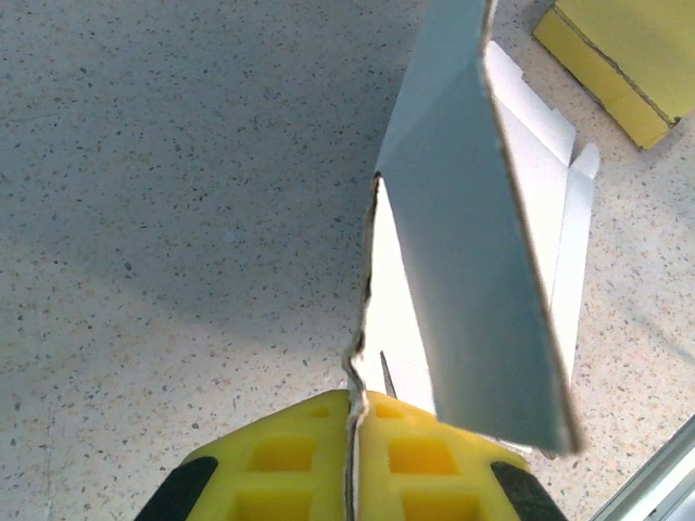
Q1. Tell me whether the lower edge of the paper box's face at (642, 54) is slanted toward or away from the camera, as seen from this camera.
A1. Toward

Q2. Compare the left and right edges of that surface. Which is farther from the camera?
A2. Right

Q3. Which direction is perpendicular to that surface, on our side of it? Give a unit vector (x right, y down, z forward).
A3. x=0.14, y=-0.24, z=-0.96

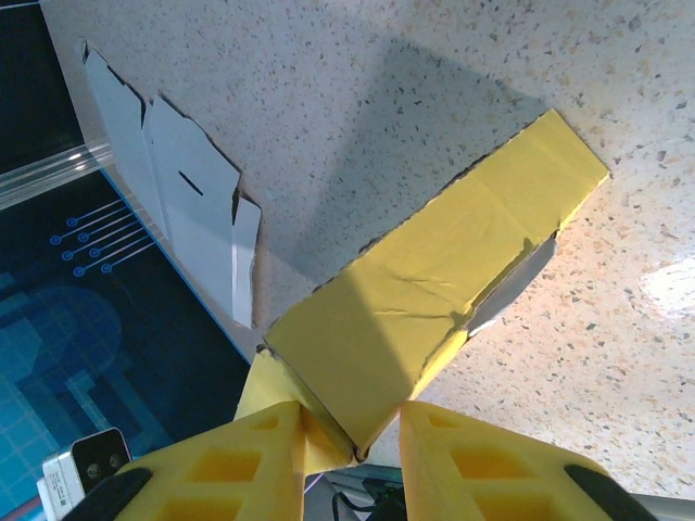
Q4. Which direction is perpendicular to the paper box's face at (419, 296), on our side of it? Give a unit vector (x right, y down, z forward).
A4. x=0.30, y=-0.38, z=-0.87

